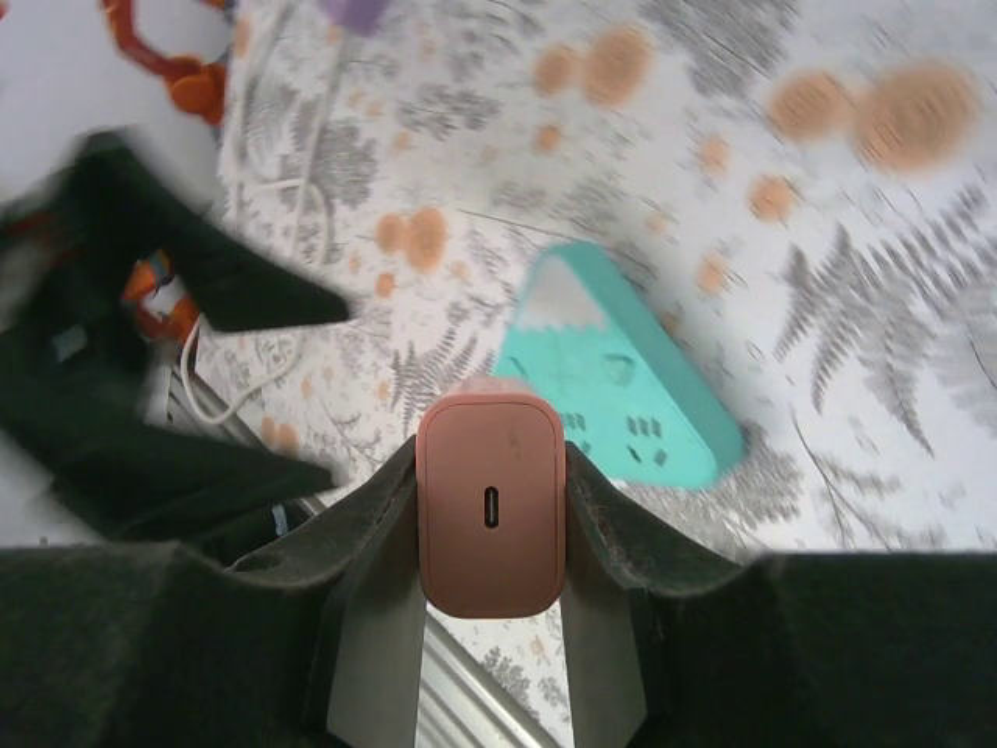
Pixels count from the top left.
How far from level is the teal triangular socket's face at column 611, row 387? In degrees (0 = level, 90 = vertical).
11°.
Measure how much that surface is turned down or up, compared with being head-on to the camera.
Down by 17°.
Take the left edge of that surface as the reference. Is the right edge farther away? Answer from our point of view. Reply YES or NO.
NO
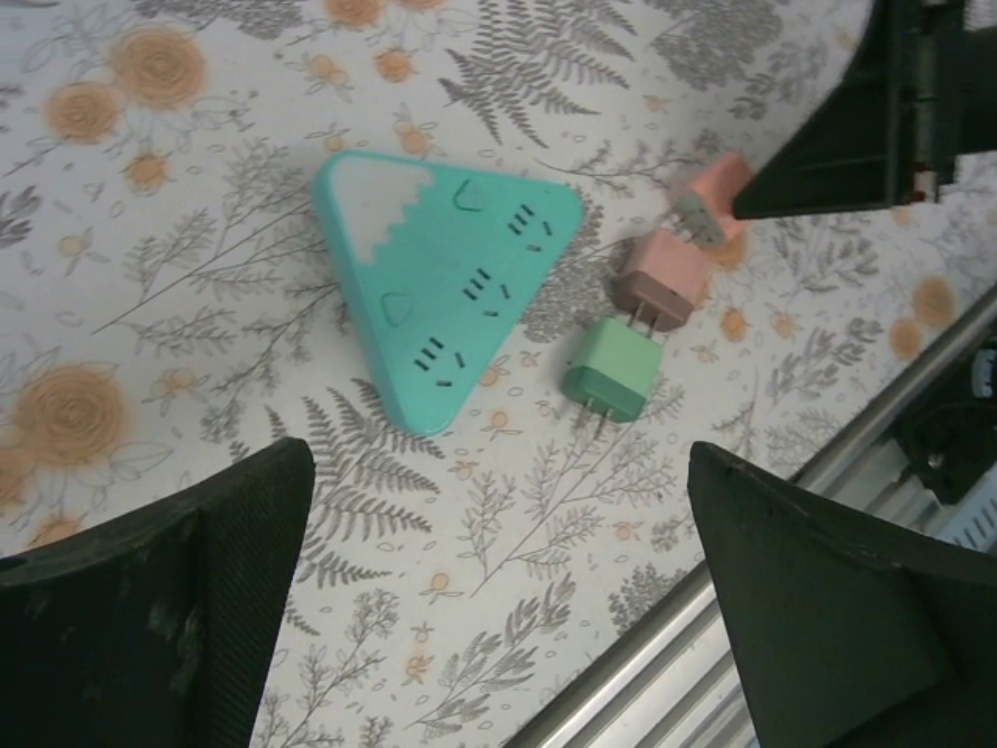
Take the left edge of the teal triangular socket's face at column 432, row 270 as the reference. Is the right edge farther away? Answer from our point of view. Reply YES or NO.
YES
